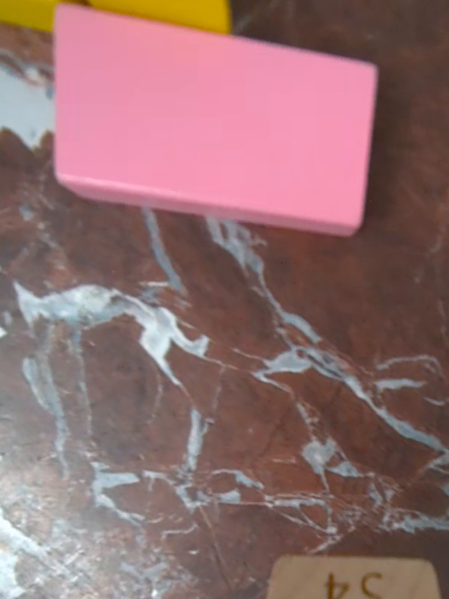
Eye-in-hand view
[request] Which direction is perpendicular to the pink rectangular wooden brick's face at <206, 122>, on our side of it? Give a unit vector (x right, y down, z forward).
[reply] x=-0.11, y=-0.08, z=-0.99
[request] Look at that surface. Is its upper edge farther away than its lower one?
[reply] Yep.
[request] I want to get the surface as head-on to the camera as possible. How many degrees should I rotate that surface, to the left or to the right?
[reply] Turn it right by 7°.
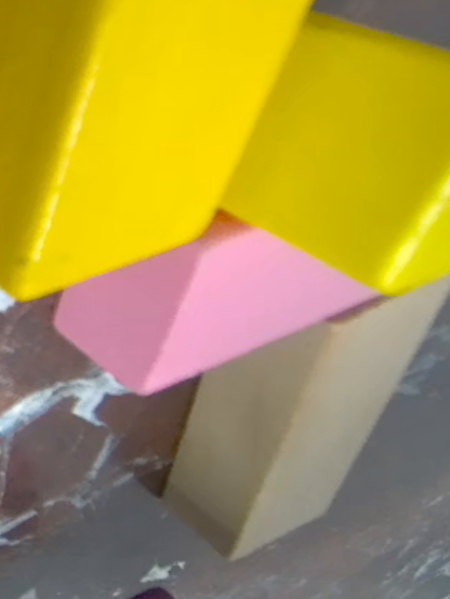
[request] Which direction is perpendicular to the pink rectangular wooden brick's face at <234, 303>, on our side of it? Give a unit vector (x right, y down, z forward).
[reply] x=0.74, y=0.58, z=-0.34
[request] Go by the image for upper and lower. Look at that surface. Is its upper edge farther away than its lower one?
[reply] Nope.
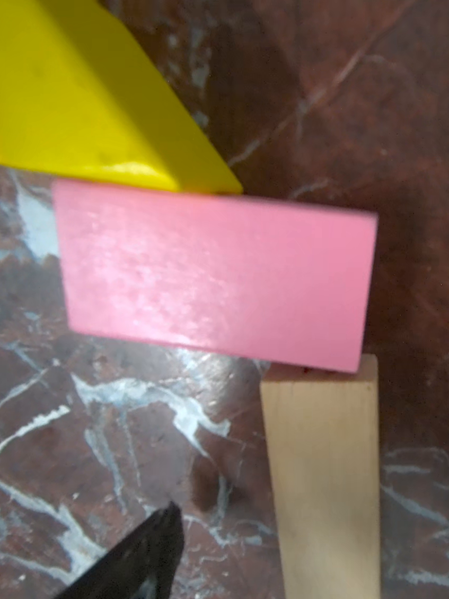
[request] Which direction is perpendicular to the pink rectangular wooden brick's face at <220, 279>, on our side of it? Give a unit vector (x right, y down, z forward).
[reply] x=-0.39, y=0.26, z=-0.88
